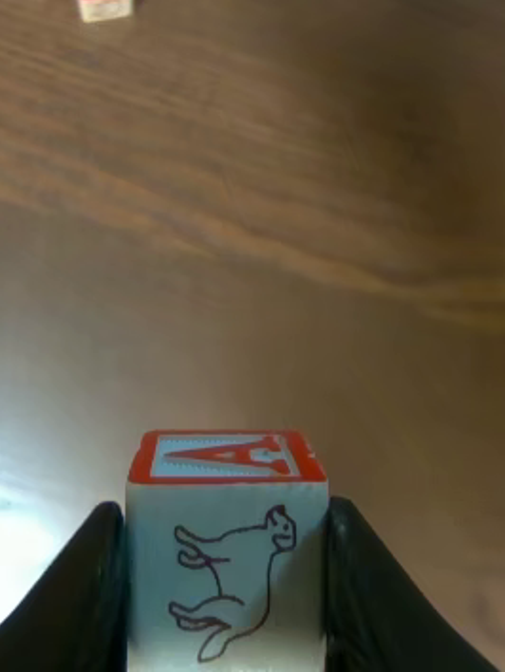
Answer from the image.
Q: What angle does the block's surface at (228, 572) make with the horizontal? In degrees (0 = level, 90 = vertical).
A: 5°
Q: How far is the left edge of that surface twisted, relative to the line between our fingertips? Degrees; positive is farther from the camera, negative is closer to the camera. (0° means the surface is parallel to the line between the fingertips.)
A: -4
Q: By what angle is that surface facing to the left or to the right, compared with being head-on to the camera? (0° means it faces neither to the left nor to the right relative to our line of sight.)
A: 5° right
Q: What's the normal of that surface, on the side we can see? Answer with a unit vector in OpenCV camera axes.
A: x=0.12, y=0.06, z=-0.99
